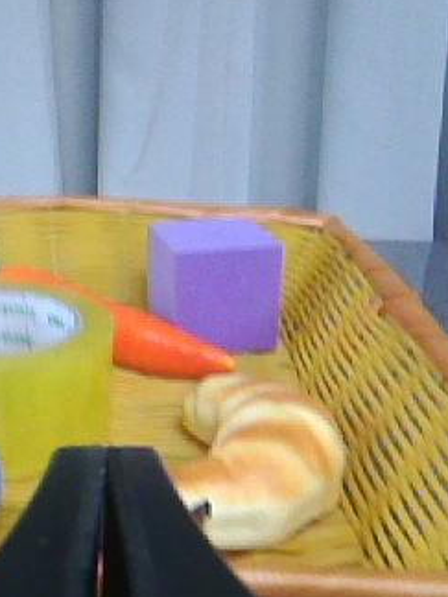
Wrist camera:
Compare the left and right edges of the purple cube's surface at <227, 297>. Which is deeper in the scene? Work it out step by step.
Normal (right, down, forward): [0.29, 0.33, -0.90]
Result: The right edge
